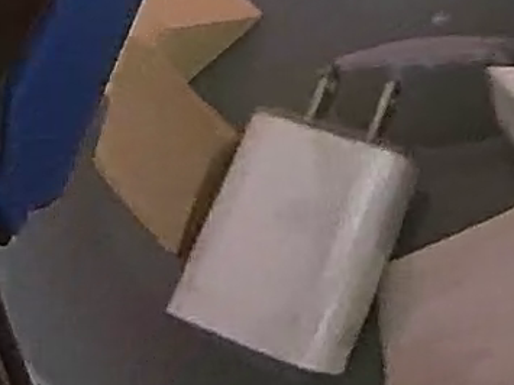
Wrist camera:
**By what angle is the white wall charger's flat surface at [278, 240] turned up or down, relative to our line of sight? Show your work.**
Normal (right, down, forward): (-0.27, -0.24, -0.93)
Result: 11° up

